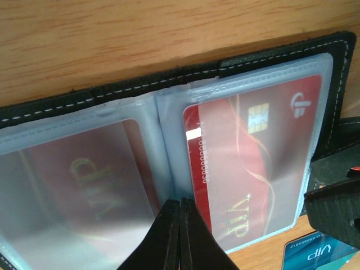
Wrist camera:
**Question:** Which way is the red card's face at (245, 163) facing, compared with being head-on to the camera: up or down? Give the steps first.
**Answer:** Normal (right, down, forward): x=0.29, y=0.43, z=-0.85
Result: down

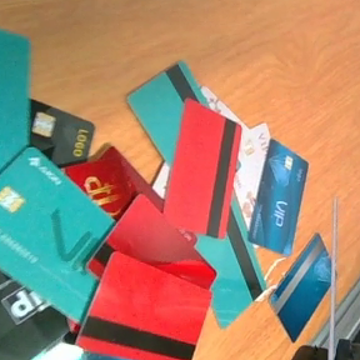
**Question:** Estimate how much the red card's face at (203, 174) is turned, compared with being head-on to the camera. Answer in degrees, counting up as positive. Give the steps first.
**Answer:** Normal (right, down, forward): x=0.62, y=-0.06, z=-0.78
Result: 5

